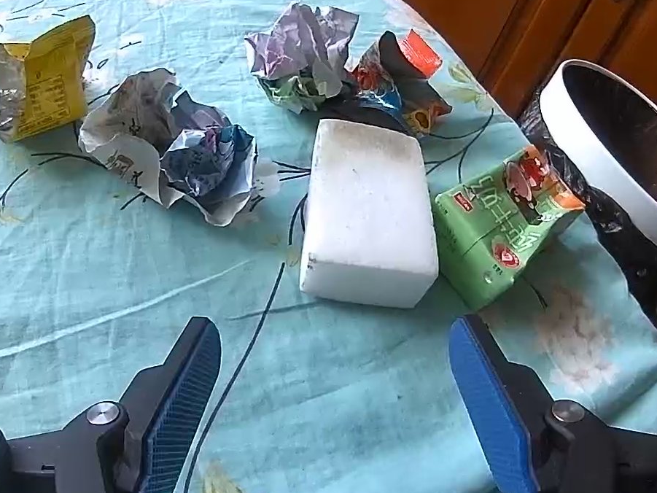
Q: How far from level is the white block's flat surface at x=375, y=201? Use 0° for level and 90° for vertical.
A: 2°.
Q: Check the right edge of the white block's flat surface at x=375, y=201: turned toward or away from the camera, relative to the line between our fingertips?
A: Away.
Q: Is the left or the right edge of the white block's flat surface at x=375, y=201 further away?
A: Right.
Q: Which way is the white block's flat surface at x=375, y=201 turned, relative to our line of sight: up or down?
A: Up.
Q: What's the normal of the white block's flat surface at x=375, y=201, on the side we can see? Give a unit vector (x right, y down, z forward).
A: (0.19, -0.52, -0.83)
